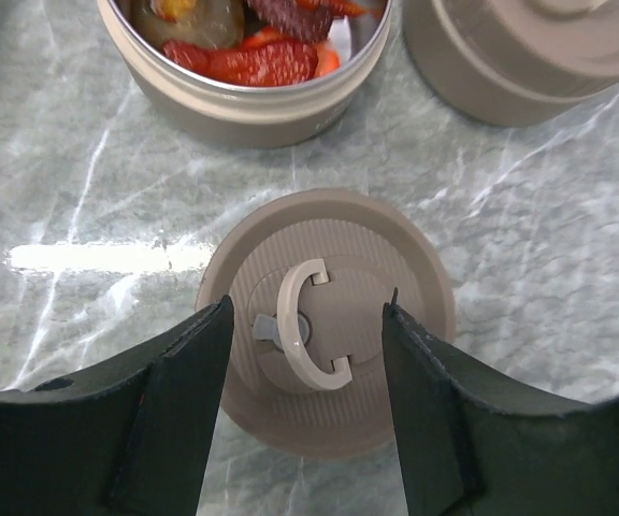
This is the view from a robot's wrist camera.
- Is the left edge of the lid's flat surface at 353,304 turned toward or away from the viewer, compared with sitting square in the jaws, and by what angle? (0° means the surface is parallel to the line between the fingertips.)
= toward by 12°
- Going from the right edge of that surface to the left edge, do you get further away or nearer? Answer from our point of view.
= nearer
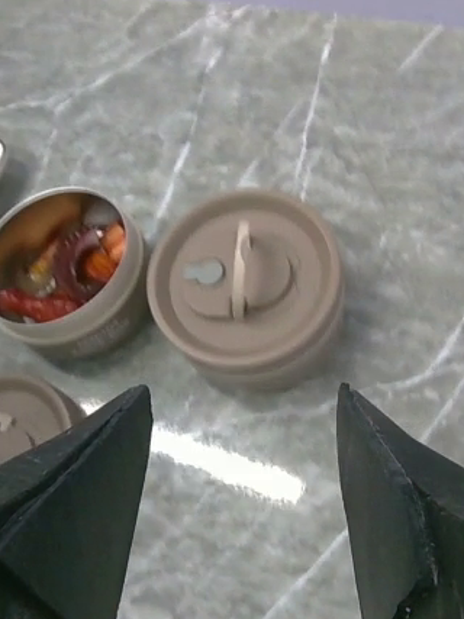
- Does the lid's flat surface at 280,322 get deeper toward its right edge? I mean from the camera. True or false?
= false
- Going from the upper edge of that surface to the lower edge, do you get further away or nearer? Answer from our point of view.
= nearer
